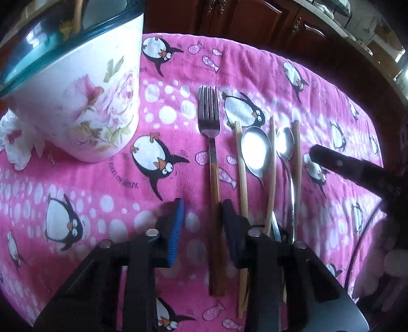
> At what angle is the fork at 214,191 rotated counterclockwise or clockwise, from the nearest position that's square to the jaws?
Counterclockwise by 2°.
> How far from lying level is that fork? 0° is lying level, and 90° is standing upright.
0°.
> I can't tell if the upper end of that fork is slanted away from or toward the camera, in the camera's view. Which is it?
Away from the camera.
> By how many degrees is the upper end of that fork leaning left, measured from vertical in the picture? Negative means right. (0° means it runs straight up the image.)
3
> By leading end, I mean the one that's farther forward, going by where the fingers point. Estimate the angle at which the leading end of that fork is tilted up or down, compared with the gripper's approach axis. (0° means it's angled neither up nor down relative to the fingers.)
Up by 51°.
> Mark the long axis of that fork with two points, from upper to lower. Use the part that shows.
207,85 and 217,296
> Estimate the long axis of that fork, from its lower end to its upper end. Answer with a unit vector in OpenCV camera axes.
(-0.03, -0.91, 0.42)
